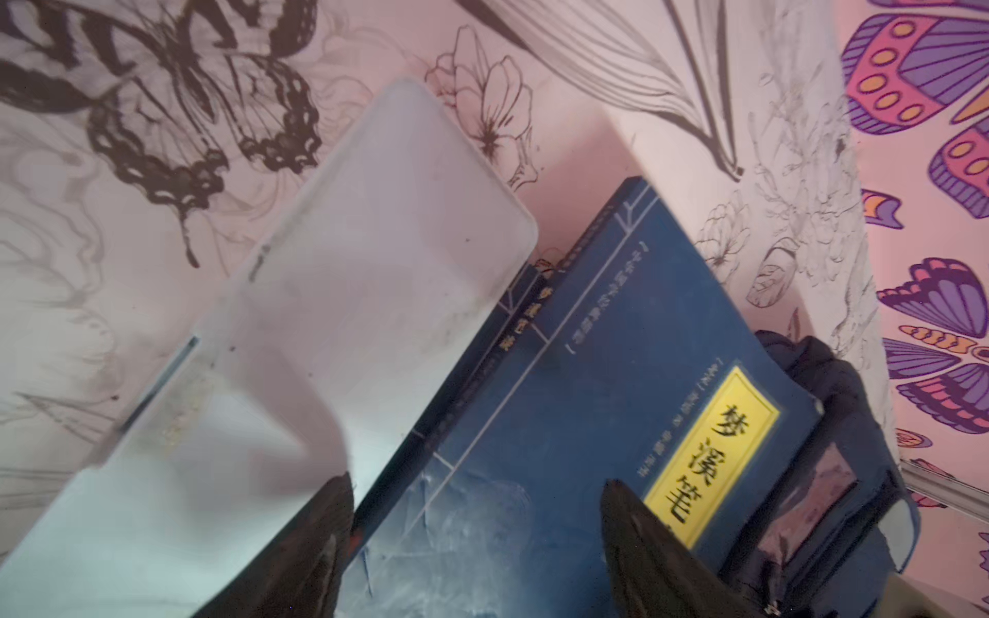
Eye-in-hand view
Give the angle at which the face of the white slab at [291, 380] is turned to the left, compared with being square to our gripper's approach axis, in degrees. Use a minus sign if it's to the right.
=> -28
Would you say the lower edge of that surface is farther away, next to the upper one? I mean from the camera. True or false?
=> True.
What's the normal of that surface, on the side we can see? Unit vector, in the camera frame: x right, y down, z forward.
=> (0.52, 0.21, -0.83)
